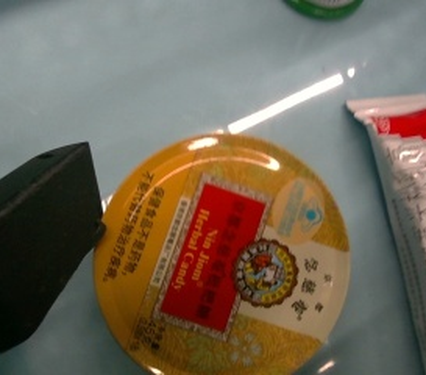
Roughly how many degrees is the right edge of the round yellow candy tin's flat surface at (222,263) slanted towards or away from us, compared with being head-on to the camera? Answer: away from us by 2 degrees
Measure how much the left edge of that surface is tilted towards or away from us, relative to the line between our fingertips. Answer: towards us by 5 degrees
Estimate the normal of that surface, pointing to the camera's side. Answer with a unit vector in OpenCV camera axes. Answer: (0.01, -0.11, -0.99)
